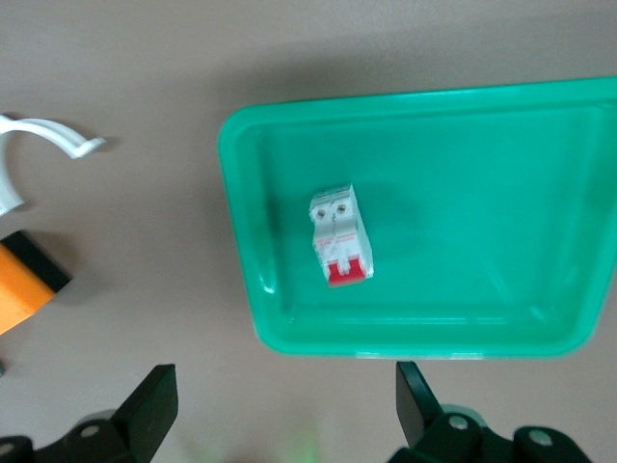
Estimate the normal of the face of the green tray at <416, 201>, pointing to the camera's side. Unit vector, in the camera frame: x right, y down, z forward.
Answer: x=-0.12, y=0.46, z=-0.88
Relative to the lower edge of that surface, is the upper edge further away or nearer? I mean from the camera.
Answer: nearer
